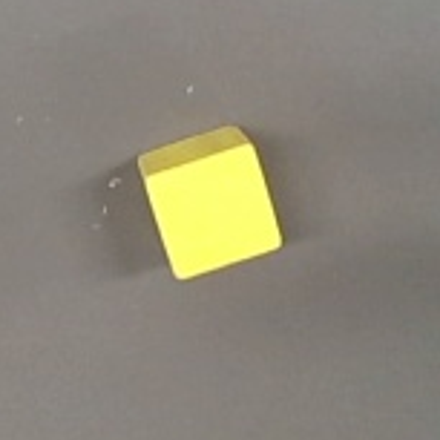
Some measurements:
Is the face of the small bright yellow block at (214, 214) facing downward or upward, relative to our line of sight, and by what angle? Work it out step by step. Normal (right, down, forward): (0.15, 0.23, -0.96)
Result: down by 13 deg
